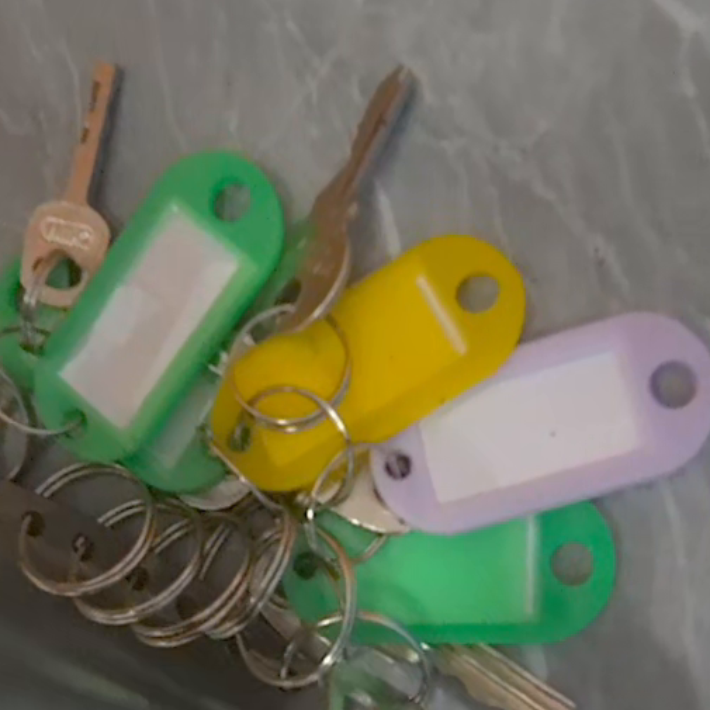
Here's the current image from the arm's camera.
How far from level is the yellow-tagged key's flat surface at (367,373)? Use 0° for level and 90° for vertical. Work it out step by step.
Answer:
Normal (right, down, forward): [-0.12, -0.24, -0.96]
Up: [-0.19, -0.12, -0.98]
Result: 7°.
